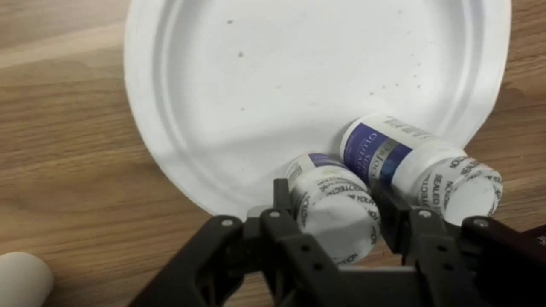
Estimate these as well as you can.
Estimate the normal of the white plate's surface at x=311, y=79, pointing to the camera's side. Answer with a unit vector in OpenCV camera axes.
x=0.07, y=0.27, z=-0.96
